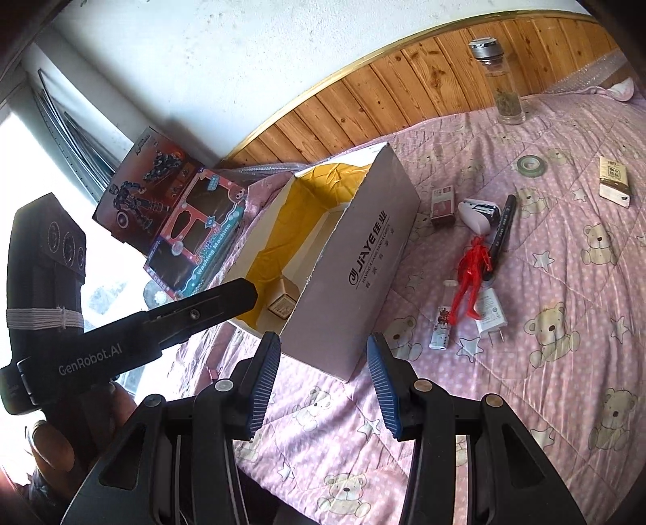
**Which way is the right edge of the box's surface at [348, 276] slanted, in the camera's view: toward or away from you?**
Away.

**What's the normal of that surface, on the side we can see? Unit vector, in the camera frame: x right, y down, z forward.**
x=0.66, y=0.03, z=-0.75

